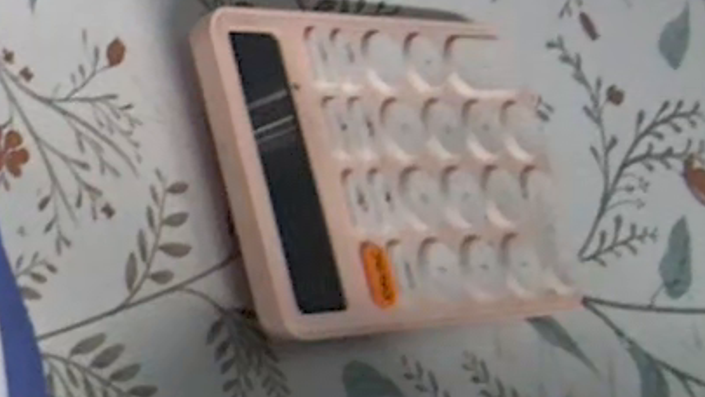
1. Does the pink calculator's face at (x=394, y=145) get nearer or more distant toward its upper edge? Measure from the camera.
more distant
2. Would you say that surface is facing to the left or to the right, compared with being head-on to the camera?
right
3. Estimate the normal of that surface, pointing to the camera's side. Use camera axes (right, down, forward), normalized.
[0.80, -0.28, -0.52]
